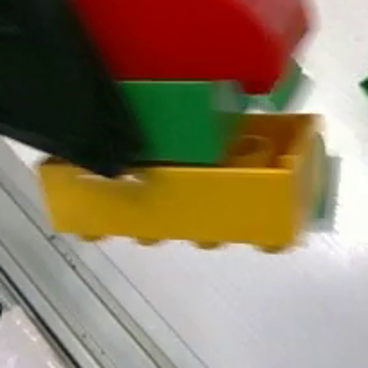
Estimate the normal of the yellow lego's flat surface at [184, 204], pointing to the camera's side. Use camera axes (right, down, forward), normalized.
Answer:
x=-0.29, y=0.51, z=-0.81
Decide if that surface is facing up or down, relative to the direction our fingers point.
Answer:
up
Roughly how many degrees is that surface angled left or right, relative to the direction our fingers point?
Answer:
14 degrees left
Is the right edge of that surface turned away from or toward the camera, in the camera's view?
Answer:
toward the camera
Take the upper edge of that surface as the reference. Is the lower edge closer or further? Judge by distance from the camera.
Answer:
further
